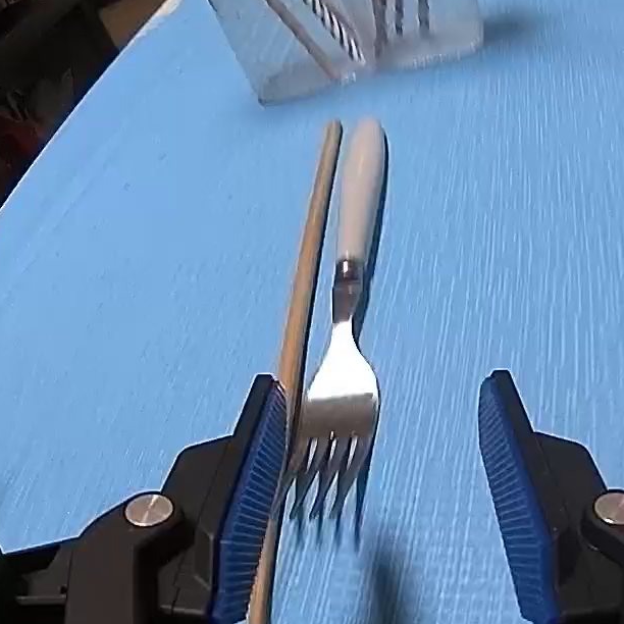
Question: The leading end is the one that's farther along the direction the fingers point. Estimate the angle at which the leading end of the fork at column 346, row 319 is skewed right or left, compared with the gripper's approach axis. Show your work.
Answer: Ends: upper column 367, row 118; lower column 327, row 520
Axis, lower to upper (right, down, forward): (0.12, -0.80, 0.59)
Fingers: (0.10, -0.36, 0.93)
Result: Right by 3 deg.

